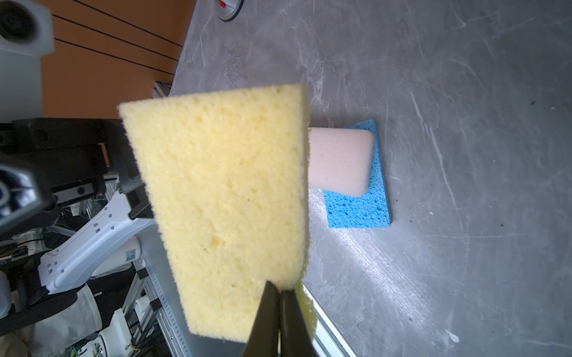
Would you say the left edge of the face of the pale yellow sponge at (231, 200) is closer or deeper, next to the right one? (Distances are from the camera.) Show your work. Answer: Normal (right, down, forward): x=-0.17, y=0.31, z=-0.94
Result: deeper
